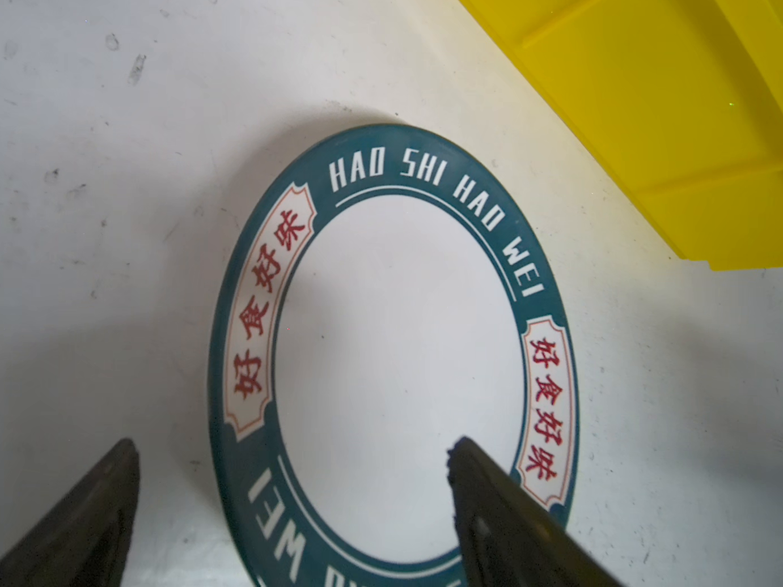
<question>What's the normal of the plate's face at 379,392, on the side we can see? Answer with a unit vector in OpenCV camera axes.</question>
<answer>[0.66, -0.08, -0.74]</answer>
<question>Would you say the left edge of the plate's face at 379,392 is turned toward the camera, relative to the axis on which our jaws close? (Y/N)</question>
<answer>Y</answer>
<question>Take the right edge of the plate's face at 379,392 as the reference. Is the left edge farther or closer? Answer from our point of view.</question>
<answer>Closer</answer>
